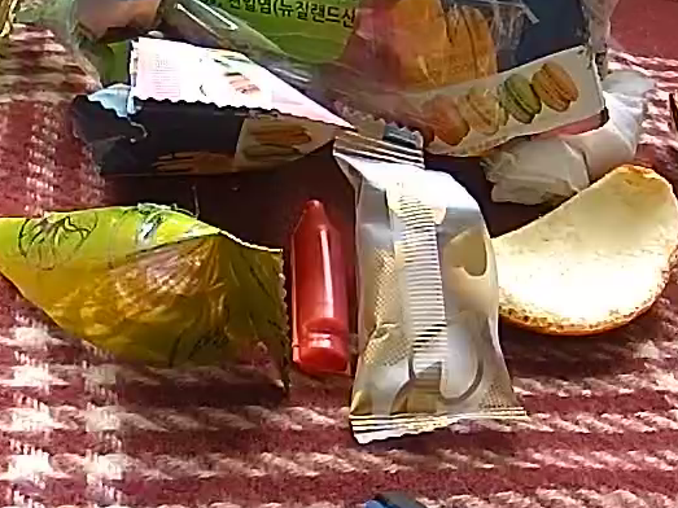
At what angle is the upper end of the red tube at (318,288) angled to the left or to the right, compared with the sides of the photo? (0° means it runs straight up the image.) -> 4 degrees to the left.
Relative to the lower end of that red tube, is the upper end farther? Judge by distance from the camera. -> Yes.
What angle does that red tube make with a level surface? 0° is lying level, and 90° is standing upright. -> 10 degrees.
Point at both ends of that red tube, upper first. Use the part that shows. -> (312,198) and (323,377)
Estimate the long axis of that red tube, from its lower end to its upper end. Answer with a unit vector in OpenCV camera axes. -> [-0.07, -0.71, 0.70]
